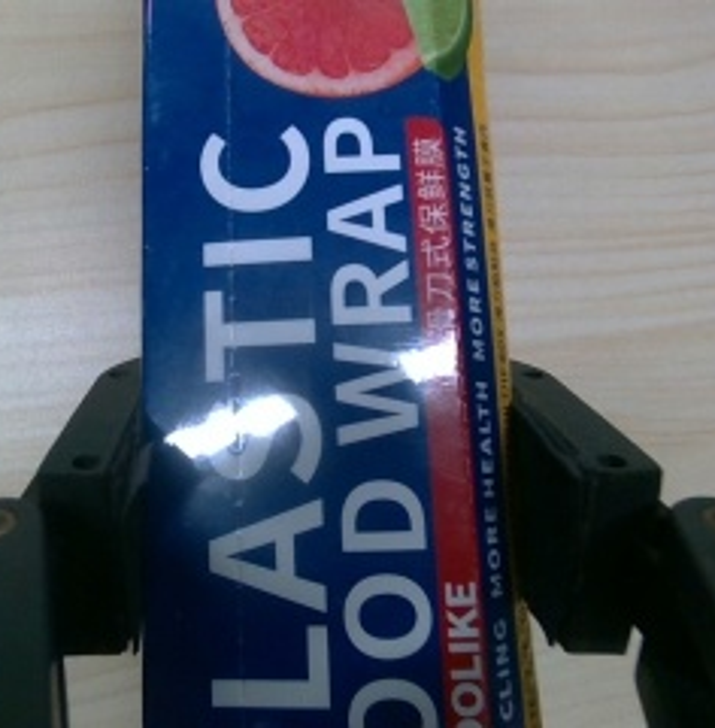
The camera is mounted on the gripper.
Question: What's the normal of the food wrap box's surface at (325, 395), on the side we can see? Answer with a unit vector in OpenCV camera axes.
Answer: (0.11, -0.18, -0.98)

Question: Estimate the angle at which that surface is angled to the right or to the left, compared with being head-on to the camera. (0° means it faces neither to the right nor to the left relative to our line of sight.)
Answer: Right by 4°

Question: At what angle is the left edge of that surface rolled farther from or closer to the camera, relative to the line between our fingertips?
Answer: Farther by 2°

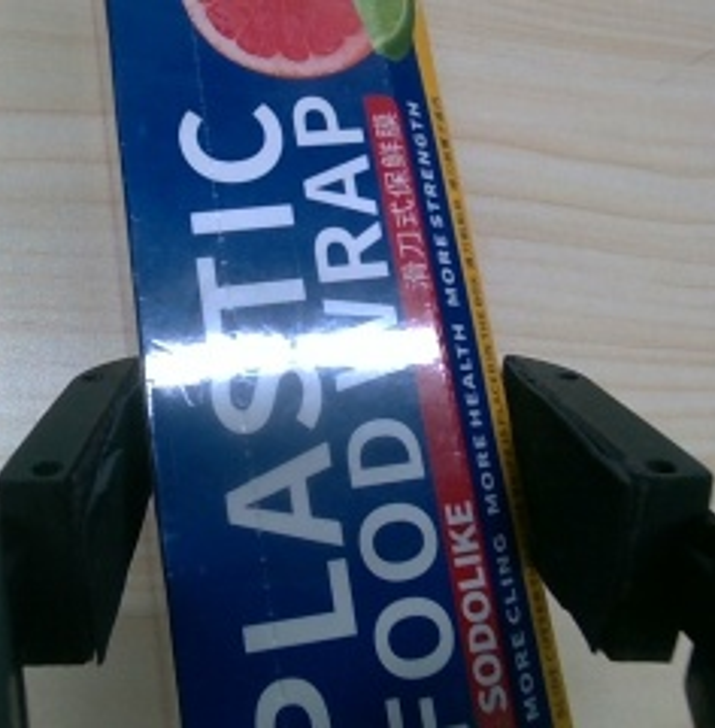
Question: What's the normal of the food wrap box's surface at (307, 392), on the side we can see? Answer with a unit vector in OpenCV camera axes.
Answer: (0.24, -0.22, -0.95)

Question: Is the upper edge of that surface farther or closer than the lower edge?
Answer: Farther

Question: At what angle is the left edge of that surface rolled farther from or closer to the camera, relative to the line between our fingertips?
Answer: Closer by 6°

